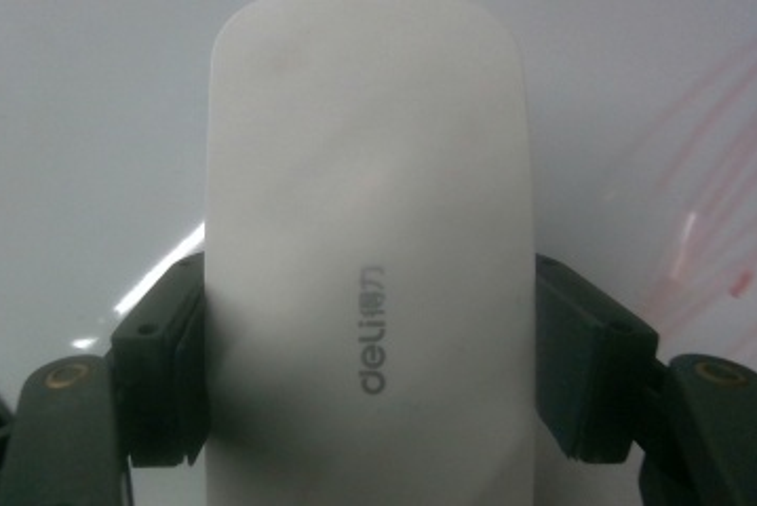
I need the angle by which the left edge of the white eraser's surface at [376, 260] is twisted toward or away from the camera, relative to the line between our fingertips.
Away from the camera by 1°.
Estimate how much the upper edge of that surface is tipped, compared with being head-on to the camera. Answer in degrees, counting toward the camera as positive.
-4
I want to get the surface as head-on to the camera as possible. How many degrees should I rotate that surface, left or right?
Turn it left by 6°.
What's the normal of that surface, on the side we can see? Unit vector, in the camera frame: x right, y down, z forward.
[0.11, -0.09, -0.99]
